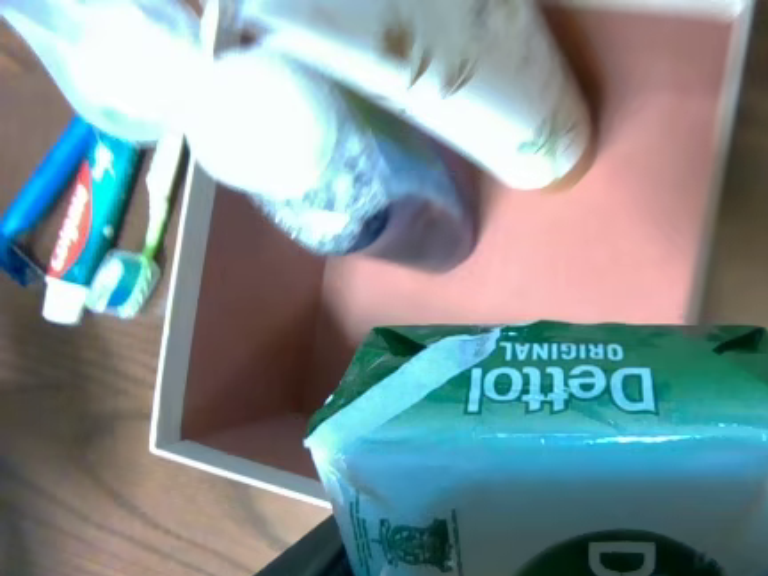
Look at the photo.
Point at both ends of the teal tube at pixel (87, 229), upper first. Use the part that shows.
(120, 139) and (54, 321)

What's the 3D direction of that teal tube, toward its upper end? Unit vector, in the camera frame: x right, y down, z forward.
x=0.33, y=-0.94, z=-0.06

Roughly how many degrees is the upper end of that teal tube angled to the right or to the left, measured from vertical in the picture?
to the right by 20°

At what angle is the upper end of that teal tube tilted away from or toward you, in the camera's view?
toward me by 6°

